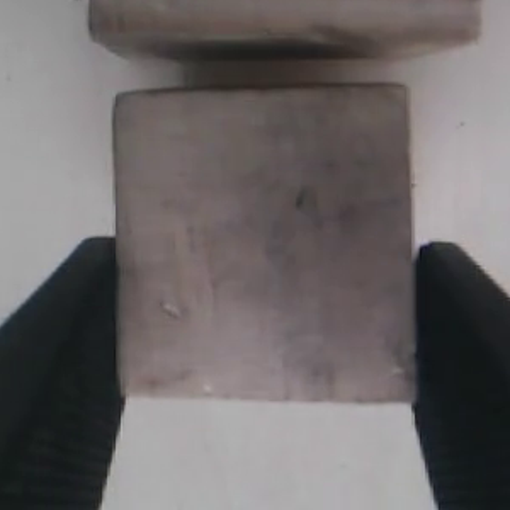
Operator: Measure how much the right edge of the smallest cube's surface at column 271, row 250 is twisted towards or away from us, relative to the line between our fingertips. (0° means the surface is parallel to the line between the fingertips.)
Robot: 4° towards us
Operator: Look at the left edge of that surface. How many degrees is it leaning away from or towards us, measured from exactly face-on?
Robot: 2° away from us
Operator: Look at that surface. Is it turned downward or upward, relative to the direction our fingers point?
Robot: Upward
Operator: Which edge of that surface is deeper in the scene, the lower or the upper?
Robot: The lower edge
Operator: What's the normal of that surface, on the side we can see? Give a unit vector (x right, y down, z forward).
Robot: (-0.06, 0.15, -0.99)
